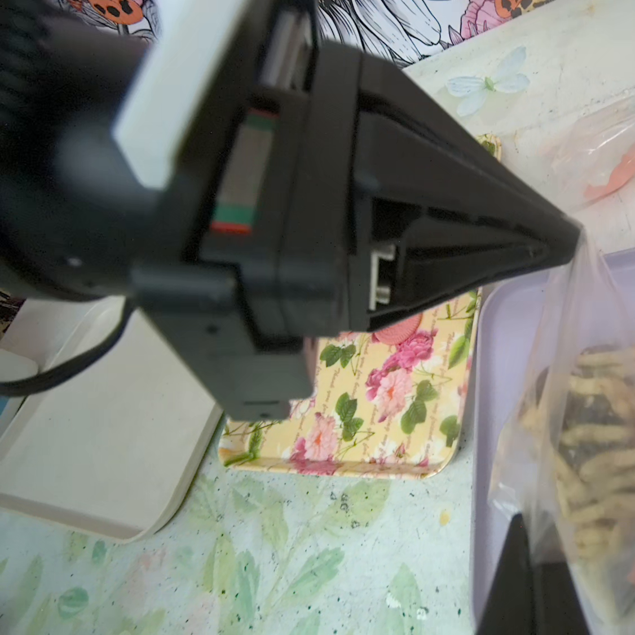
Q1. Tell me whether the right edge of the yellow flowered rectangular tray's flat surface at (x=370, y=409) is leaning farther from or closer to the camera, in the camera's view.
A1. Closer.

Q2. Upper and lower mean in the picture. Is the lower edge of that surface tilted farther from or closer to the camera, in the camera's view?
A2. Closer.

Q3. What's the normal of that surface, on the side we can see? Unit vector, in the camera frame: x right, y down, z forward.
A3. [-0.66, -0.45, -0.60]

